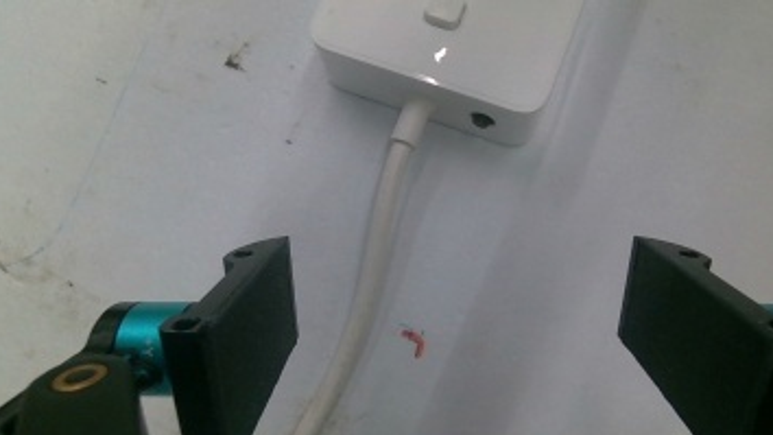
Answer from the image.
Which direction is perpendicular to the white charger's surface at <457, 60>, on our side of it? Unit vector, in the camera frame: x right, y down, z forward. (-0.12, -0.22, -0.97)
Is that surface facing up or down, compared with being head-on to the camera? up
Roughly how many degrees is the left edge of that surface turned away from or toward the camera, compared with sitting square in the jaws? 3 degrees away
